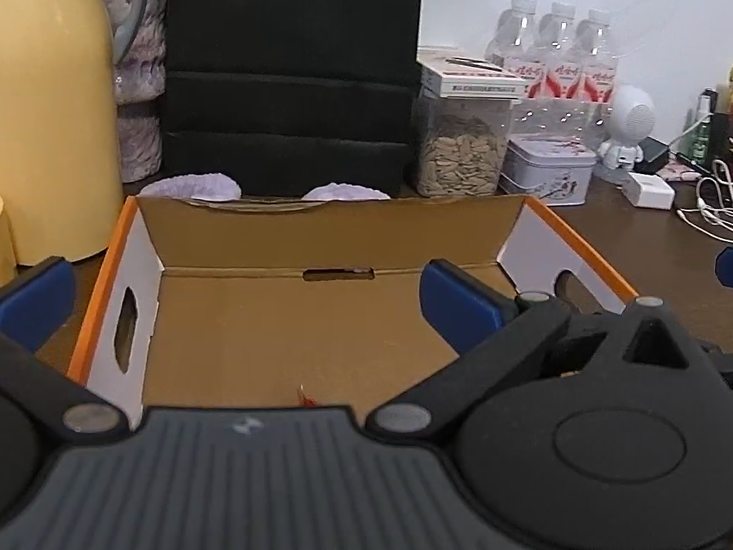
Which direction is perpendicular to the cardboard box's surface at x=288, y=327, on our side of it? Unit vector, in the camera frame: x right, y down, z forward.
x=0.14, y=-0.81, z=-0.57
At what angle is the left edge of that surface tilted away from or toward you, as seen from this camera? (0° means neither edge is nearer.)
7° toward me.
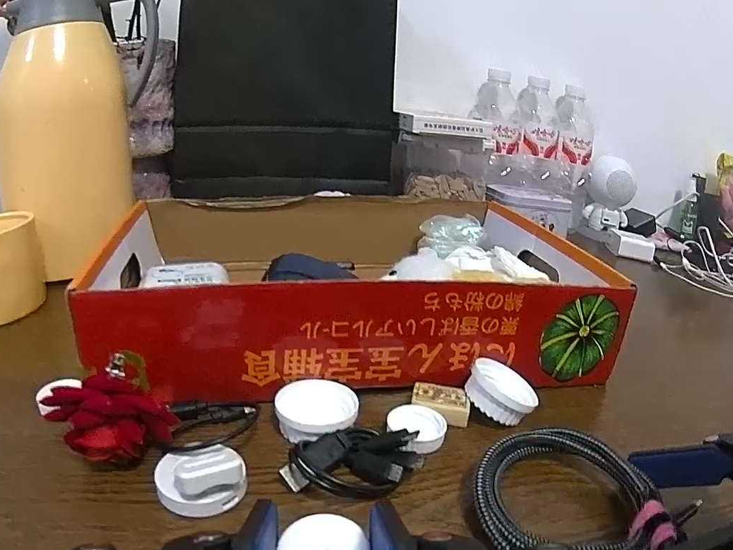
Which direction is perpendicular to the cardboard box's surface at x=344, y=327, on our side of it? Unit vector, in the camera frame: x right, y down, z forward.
x=0.22, y=0.37, z=-0.90
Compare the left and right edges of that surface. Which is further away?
The right edge.
